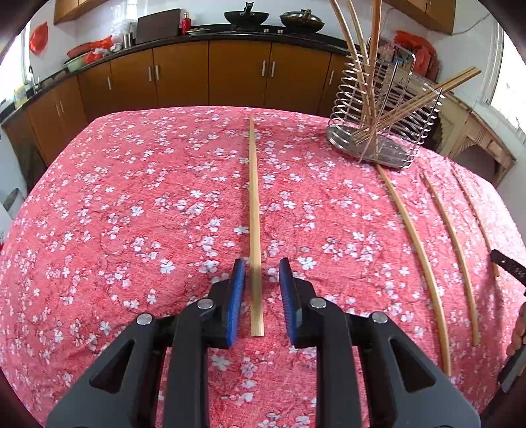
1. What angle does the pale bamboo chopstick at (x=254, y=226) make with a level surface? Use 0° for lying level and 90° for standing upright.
1°
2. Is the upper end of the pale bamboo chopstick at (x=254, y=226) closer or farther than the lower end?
Farther
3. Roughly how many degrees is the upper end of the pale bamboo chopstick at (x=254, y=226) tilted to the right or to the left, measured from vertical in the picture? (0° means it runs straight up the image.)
Left by 2°
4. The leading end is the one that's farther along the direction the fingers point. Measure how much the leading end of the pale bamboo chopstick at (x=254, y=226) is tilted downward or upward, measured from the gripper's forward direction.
Up by 36°
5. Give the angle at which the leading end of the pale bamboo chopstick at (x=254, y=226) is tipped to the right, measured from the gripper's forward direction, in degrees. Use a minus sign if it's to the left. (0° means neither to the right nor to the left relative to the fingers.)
-3
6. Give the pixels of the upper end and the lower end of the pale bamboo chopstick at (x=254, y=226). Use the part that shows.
(x=252, y=117) and (x=258, y=336)
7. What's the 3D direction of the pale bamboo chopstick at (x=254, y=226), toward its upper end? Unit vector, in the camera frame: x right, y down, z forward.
[-0.05, -0.78, 0.62]
